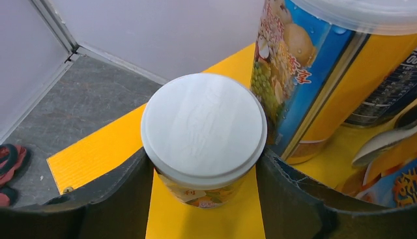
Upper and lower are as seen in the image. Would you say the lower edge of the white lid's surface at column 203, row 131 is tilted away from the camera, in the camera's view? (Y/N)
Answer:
N
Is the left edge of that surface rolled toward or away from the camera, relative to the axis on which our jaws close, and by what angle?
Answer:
0°
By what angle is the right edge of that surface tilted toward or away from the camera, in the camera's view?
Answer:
1° toward the camera
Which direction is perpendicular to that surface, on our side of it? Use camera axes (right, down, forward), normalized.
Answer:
[0.00, -0.33, -0.94]
